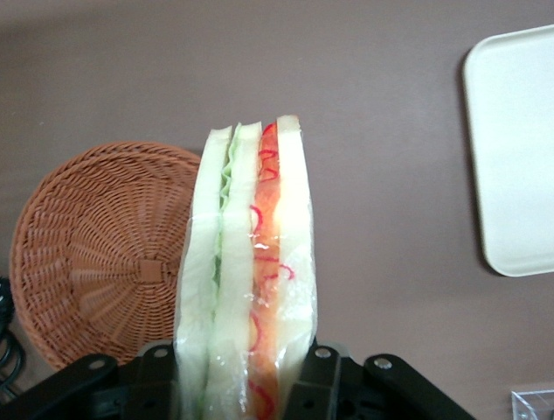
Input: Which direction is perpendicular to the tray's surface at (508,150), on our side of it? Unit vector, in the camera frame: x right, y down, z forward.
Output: (-0.04, 0.08, -1.00)
